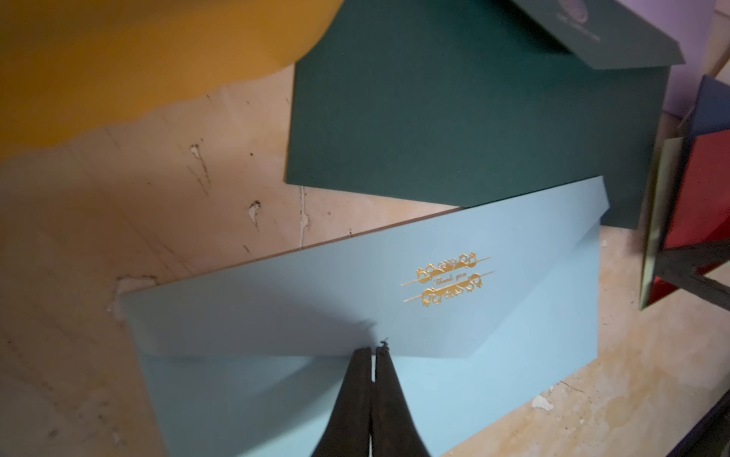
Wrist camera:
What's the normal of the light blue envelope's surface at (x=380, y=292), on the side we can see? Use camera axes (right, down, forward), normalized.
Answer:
(0.35, 0.16, -0.92)
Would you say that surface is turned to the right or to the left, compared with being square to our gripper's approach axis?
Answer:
Right
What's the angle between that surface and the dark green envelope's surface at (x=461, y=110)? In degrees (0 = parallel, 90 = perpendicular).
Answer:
1 degree
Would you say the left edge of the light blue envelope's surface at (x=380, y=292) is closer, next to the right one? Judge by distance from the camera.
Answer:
Yes
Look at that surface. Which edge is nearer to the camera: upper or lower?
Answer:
Upper
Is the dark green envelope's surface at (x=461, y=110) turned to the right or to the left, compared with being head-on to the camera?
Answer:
Right
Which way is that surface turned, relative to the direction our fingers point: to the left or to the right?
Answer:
Right
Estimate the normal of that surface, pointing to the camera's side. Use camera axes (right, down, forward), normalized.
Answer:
(0.35, 0.15, -0.92)
